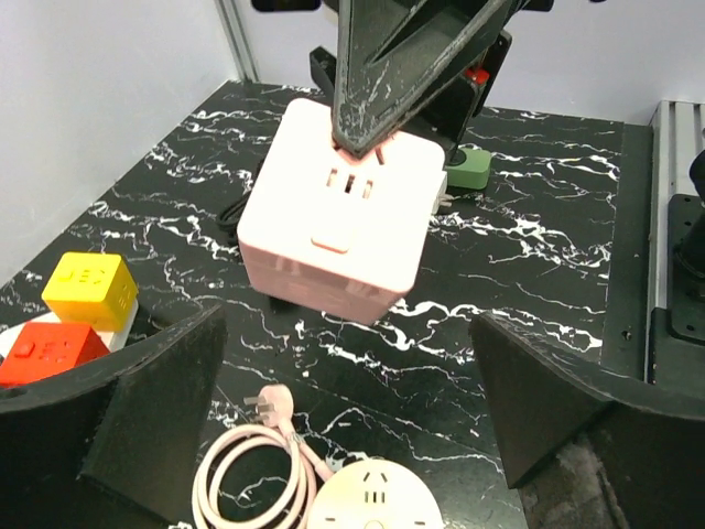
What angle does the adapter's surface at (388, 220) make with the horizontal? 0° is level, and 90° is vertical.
27 degrees
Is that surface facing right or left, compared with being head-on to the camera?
right
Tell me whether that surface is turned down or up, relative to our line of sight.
up
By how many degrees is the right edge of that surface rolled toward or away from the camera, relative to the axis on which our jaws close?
away by 6 degrees
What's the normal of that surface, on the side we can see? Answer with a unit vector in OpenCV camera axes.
(0.11, -0.28, -0.95)
